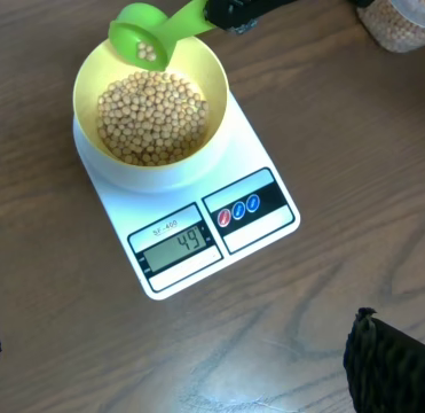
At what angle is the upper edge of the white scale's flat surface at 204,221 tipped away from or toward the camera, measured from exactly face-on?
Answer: away by 5°
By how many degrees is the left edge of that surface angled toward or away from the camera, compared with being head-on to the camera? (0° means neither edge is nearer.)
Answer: toward by 7°
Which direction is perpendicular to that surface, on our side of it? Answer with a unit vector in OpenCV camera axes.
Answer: (0.15, -0.13, -0.98)
